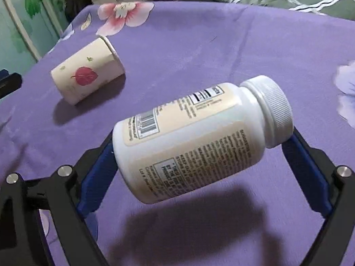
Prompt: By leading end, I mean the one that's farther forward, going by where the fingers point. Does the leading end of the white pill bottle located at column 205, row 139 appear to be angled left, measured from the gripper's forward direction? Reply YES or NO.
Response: NO

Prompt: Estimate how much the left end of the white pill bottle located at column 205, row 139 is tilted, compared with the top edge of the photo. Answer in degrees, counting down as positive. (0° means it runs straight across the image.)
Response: 23

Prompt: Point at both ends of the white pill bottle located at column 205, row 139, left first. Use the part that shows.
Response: column 120, row 171 and column 287, row 99

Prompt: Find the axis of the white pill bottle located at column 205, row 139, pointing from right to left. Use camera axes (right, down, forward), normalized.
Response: (-0.92, 0.38, 0.02)

